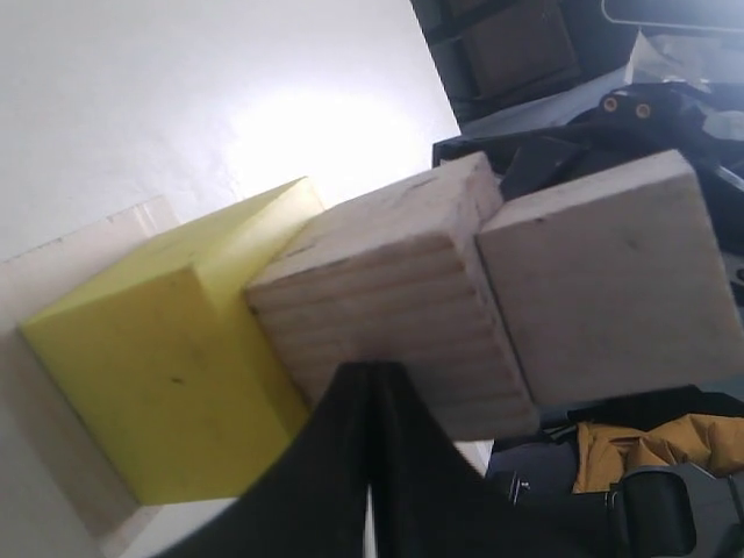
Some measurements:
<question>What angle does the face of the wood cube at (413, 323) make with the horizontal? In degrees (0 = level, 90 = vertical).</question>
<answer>89°</answer>
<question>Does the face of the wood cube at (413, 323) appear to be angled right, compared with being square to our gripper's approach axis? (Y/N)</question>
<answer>N</answer>
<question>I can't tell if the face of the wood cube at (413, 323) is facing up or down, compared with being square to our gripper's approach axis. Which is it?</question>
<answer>Down</answer>
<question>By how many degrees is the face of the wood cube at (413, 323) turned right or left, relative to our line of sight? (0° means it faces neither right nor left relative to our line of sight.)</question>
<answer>14° left</answer>
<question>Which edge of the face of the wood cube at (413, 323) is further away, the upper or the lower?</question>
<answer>Lower</answer>
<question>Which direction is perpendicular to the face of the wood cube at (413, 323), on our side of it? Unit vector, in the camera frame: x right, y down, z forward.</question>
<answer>(-0.25, 0.55, -0.80)</answer>
